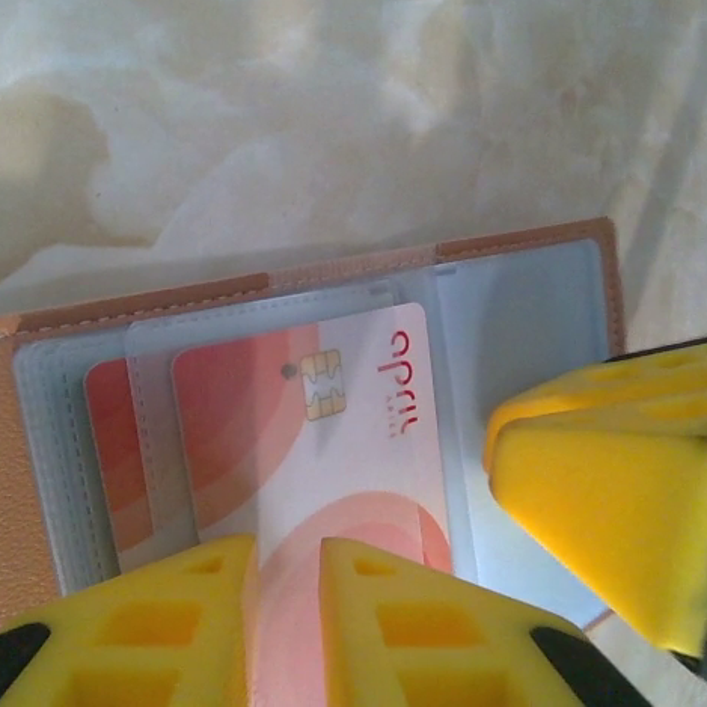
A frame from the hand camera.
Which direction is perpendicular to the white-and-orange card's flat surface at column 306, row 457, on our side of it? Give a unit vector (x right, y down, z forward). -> [0.63, 0.04, -0.77]
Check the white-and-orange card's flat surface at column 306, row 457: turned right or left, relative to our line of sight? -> Right.
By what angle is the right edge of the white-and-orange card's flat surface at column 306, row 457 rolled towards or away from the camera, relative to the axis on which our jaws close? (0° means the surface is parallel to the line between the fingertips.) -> 33 deg away from the camera.
